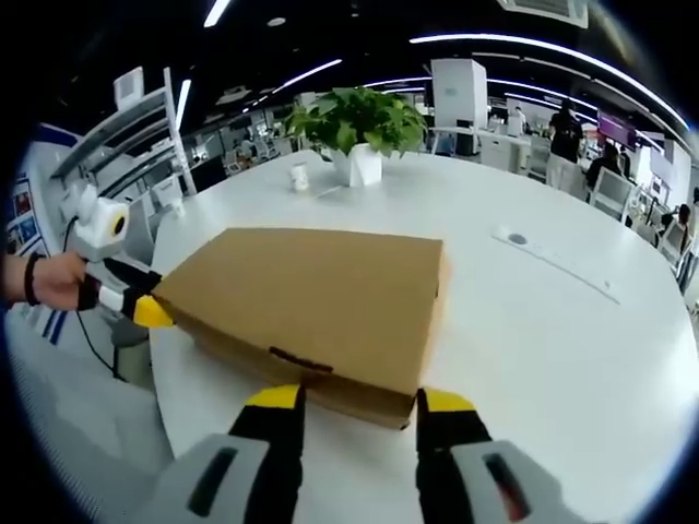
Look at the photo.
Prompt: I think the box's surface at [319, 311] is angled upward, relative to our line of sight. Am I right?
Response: yes

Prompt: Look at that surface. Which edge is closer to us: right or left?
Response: the right edge

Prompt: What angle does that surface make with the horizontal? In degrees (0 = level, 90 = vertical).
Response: 1°

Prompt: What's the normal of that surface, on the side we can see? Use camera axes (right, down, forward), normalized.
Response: x=-0.15, y=-0.80, z=-0.57

